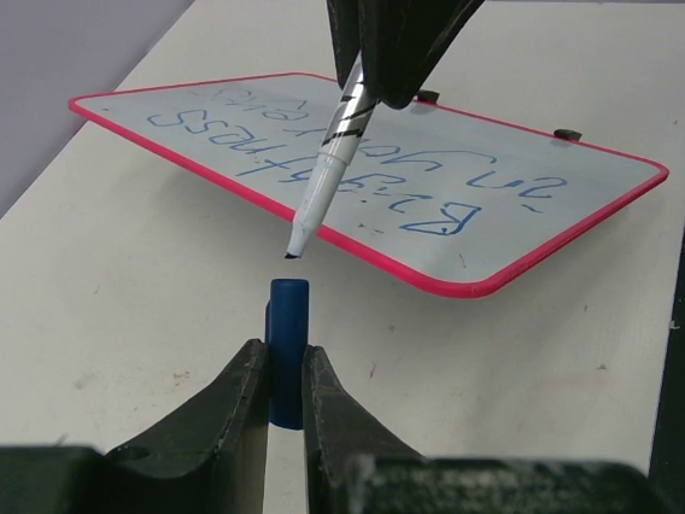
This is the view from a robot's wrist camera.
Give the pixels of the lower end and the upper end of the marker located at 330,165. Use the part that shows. 291,259 and 372,63
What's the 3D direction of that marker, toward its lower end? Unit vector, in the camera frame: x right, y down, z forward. (-0.39, 0.91, 0.09)
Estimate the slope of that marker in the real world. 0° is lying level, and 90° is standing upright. 34 degrees
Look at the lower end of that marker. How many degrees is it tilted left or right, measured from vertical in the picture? 22 degrees left
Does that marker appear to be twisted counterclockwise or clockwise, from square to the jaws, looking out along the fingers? clockwise
